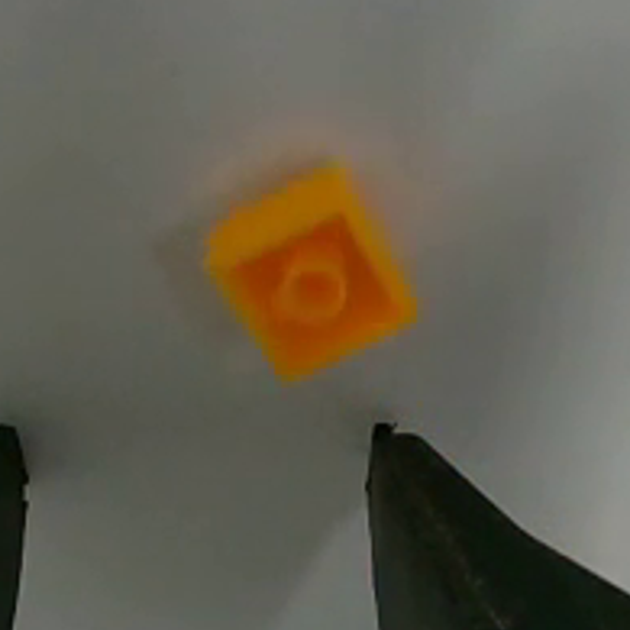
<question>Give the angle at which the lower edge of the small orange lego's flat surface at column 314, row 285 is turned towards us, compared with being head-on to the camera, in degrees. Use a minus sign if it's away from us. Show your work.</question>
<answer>Normal (right, down, forward): (0.08, 0.50, -0.86)
Result: -29</answer>
